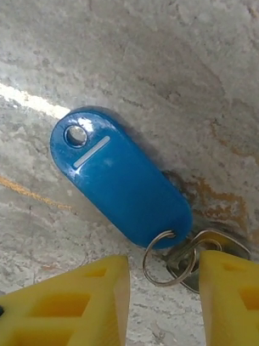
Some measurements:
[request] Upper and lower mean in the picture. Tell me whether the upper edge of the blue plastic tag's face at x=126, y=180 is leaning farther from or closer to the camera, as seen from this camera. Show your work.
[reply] Normal (right, down, forward): [-0.17, 0.38, -0.91]
Result: Closer to the camera
